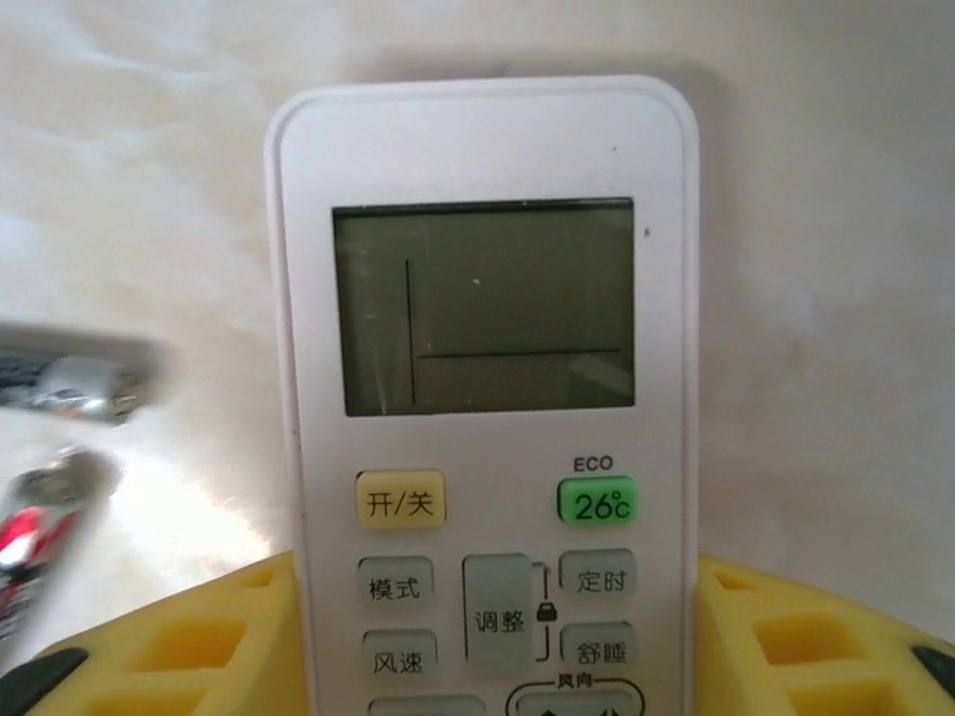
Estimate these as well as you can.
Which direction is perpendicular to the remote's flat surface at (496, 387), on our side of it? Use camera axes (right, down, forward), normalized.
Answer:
x=-0.01, y=0.09, z=-1.00
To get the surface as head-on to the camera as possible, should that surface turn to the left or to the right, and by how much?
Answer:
Turn it left by 1 degree
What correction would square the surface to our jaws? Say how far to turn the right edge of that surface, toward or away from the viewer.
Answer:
Turn it away from the viewer by 1 degree
